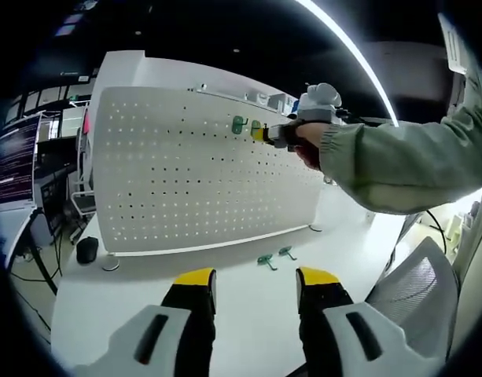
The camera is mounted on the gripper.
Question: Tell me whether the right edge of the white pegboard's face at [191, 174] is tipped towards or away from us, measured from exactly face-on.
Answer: away from us

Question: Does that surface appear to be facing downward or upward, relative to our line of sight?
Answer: downward

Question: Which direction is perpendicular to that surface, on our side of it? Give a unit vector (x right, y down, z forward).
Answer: x=0.48, y=0.26, z=-0.84

